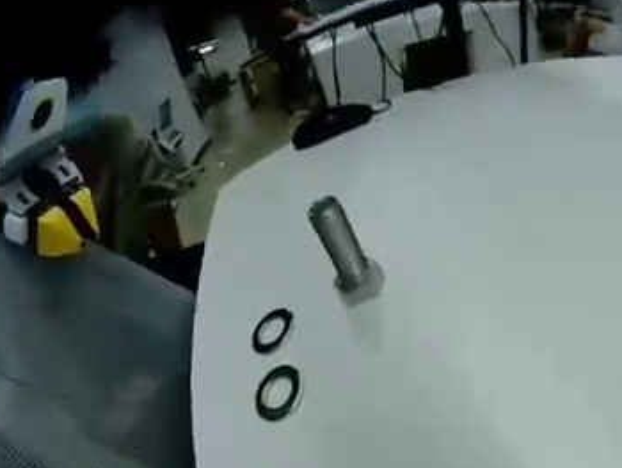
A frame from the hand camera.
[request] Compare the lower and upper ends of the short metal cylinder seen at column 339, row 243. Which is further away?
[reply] lower
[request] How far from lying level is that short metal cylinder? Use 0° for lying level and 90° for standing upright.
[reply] 88°
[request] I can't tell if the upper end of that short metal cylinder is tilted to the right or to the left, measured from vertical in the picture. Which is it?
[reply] left
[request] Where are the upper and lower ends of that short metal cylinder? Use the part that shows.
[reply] column 320, row 199 and column 360, row 286
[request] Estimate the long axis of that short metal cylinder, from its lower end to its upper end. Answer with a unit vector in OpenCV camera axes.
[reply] (-0.42, -0.77, -0.49)
